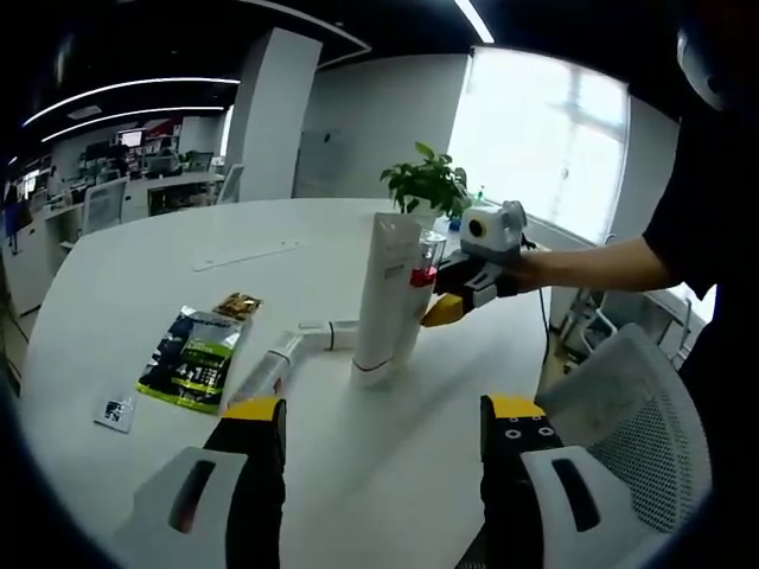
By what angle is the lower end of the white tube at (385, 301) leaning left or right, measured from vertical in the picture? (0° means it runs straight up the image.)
Left by 13 deg.

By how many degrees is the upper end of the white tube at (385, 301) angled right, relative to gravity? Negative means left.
0

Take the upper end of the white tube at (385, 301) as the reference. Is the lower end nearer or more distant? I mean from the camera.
More distant.

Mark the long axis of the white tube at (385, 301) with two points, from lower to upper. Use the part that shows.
(366, 387) and (404, 215)

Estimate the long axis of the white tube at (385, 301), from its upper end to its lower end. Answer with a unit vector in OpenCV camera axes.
x=-0.18, y=0.89, z=0.41

